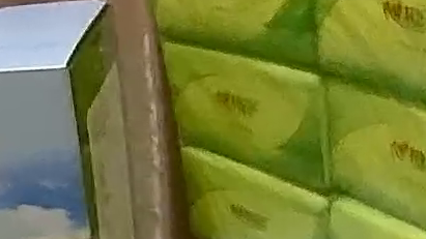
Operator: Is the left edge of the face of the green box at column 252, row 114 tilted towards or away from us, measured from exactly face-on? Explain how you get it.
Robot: Normal (right, down, forward): [-0.64, 0.36, -0.68]
Result: away
